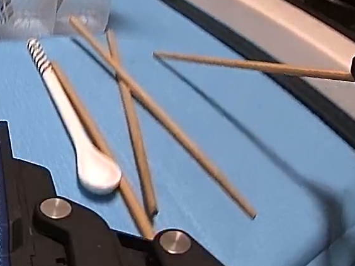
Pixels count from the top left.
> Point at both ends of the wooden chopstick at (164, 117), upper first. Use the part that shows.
(68, 20) and (253, 218)
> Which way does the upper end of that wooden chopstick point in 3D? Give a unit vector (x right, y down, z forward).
x=-0.62, y=-0.64, z=0.45
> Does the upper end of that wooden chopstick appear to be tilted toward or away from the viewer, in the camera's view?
Away from the viewer
